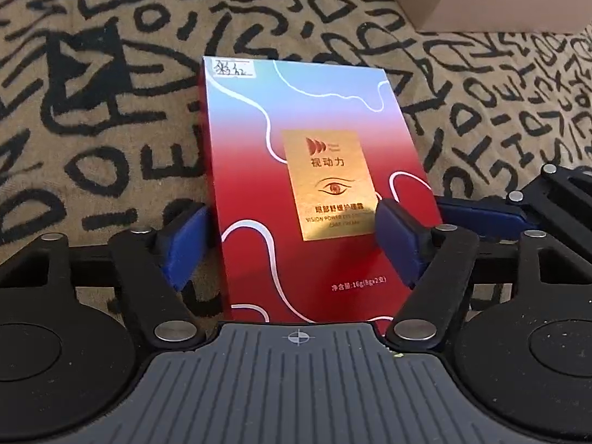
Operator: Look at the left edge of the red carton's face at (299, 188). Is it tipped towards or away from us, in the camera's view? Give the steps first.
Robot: Normal (right, down, forward): (0.26, -0.38, -0.89)
Result: towards
